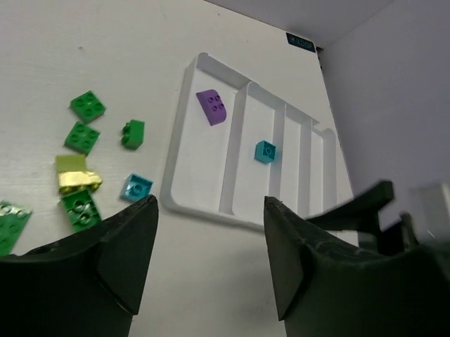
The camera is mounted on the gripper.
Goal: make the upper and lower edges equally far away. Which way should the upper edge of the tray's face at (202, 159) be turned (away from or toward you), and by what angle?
turn it toward me by 18 degrees
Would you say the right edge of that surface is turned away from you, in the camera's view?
yep
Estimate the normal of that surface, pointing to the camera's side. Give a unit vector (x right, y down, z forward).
x=0.55, y=-0.23, z=-0.80
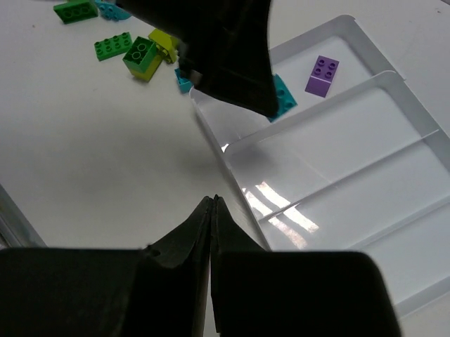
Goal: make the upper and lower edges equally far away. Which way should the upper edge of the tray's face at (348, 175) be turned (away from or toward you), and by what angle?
turn it toward me by 17 degrees
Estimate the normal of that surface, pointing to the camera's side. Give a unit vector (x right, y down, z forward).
x=-0.09, y=-0.30, z=-0.95
